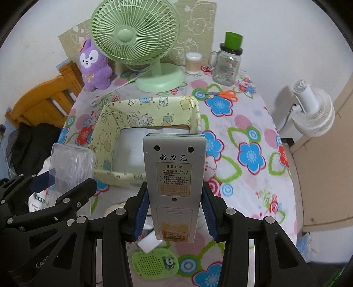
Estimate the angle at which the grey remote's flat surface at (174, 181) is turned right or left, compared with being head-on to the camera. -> 7° left
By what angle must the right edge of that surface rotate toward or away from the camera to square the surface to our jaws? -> turn it 6° away from the camera
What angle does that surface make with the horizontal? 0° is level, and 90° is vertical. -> 43°
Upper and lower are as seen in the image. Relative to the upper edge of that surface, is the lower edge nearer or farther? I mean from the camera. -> farther
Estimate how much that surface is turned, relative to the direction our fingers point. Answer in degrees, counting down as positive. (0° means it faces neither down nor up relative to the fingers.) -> 3
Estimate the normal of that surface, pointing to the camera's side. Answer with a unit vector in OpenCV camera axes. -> (-0.09, 0.25, -0.96)
